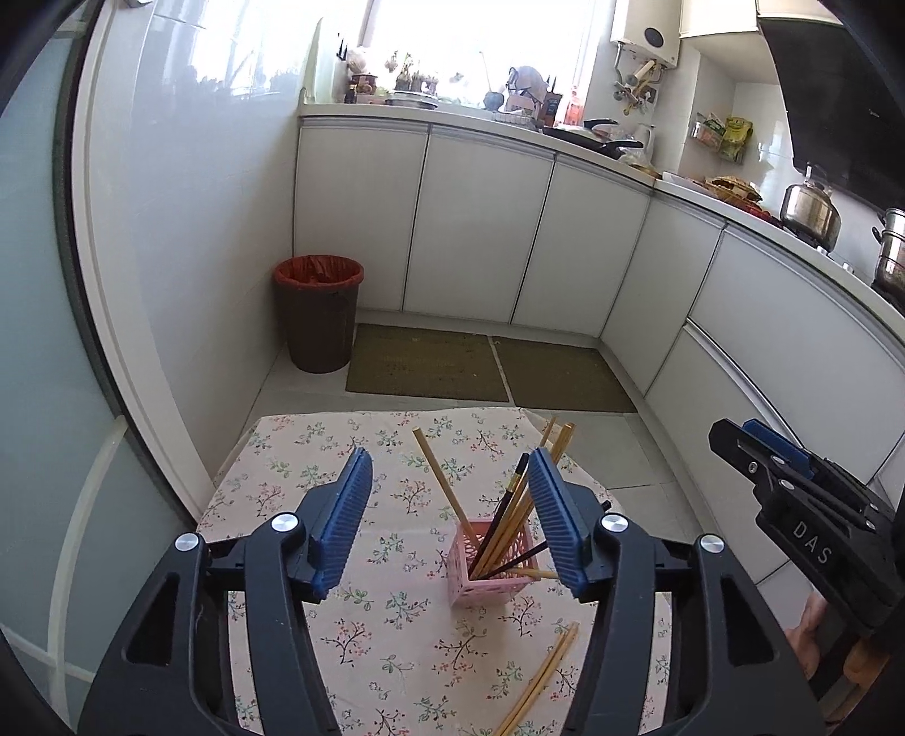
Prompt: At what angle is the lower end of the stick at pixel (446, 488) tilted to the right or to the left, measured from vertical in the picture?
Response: Right by 28°.

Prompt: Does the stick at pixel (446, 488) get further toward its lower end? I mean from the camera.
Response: Yes.

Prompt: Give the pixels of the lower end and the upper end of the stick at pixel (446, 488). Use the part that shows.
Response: (478, 547) and (415, 427)

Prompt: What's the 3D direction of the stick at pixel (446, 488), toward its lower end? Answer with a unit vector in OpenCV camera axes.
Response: [0.40, 0.90, 0.18]

